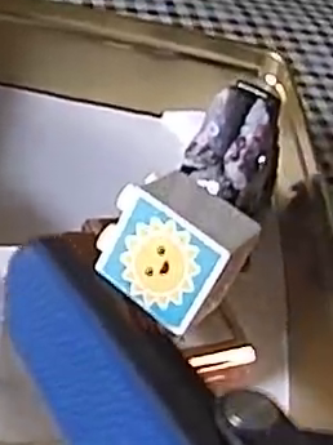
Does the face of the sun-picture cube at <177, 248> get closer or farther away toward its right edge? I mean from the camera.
closer
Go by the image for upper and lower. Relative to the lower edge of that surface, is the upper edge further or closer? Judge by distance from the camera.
closer
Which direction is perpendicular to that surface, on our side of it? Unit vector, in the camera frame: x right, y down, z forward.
(-0.45, 0.27, -0.85)
